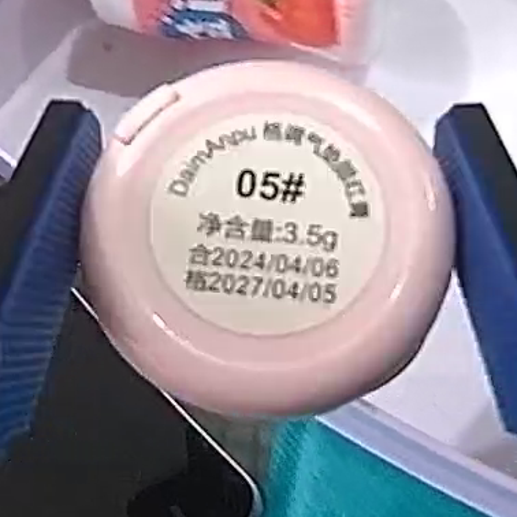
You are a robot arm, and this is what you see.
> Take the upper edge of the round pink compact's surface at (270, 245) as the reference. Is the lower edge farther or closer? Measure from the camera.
closer
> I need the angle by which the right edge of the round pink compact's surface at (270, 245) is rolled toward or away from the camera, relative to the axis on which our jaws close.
1° away
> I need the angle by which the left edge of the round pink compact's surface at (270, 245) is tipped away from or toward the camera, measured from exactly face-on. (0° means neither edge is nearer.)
2° toward
